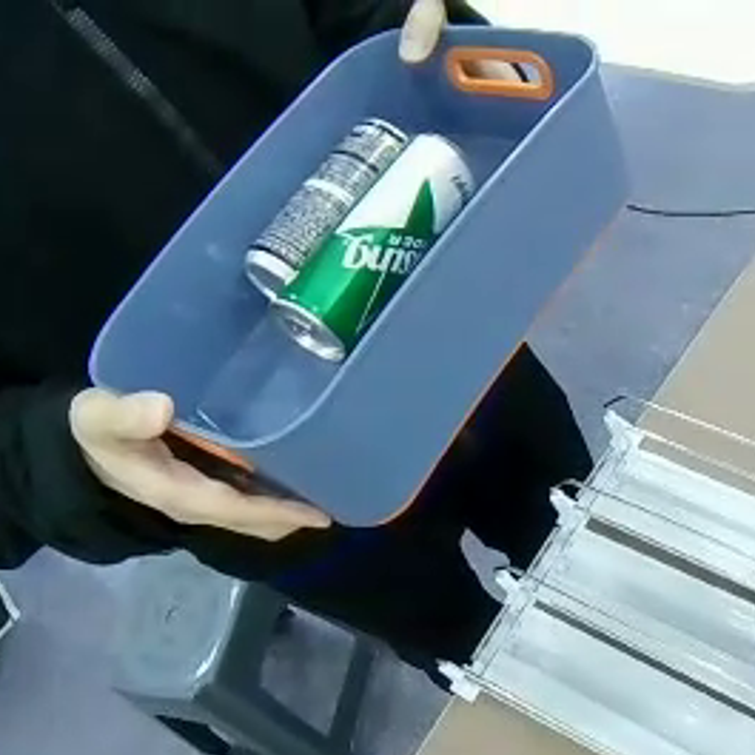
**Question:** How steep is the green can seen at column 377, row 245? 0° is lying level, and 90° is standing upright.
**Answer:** 0°.

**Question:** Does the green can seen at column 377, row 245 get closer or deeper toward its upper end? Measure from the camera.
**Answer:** Deeper.

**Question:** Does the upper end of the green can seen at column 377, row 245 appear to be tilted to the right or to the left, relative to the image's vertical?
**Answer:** Right.

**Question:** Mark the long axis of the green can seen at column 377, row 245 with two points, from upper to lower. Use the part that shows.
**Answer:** column 457, row 149 and column 301, row 345

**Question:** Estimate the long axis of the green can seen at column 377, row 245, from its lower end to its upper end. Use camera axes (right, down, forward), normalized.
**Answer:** x=0.55, y=-0.78, z=0.29

